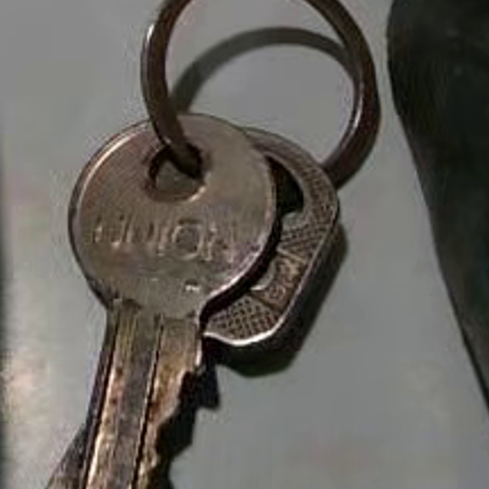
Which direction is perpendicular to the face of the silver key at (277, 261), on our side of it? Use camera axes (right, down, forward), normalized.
[-0.02, -0.42, -0.91]
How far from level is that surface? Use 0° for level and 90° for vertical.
5°.
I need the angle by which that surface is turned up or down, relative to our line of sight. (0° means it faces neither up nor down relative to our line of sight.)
24° up.
